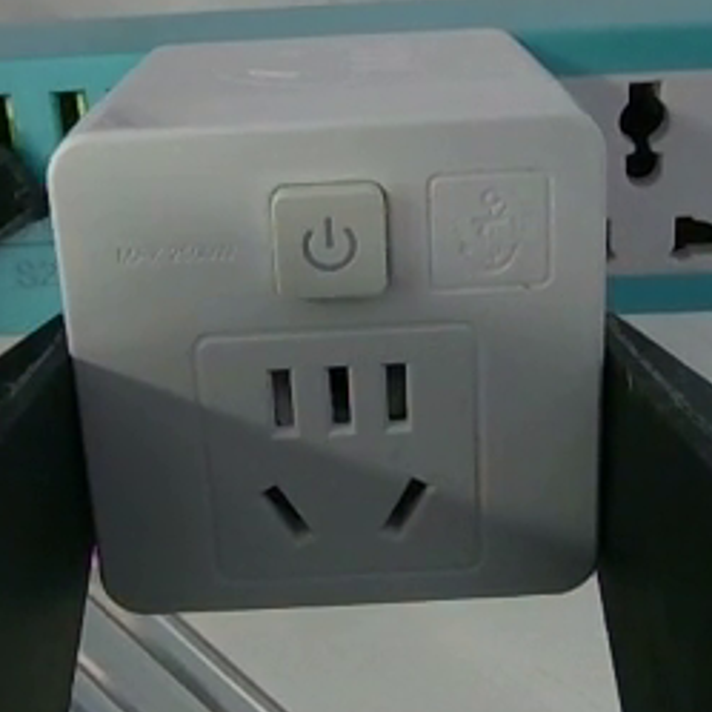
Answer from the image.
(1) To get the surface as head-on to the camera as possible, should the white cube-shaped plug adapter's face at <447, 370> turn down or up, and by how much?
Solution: turn it up by 21 degrees
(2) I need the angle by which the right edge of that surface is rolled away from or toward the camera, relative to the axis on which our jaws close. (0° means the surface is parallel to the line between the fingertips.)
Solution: away from the camera by 1 degree
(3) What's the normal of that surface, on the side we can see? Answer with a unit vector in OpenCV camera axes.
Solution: x=0.01, y=0.35, z=-0.94
